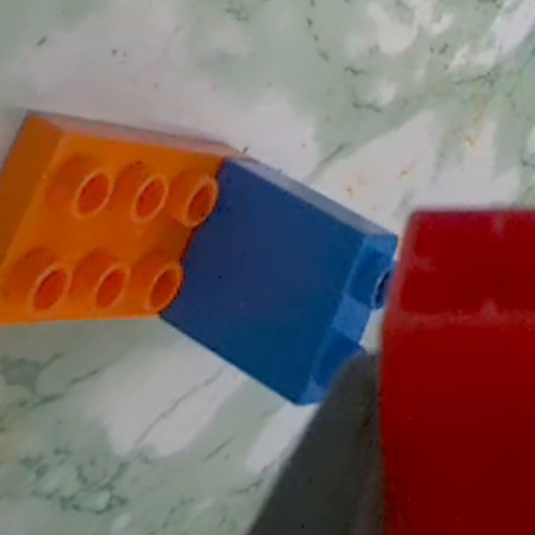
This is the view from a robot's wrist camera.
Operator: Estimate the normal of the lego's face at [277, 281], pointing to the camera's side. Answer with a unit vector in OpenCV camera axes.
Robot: (-0.47, 0.06, -0.88)
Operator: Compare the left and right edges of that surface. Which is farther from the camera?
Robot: The left edge.
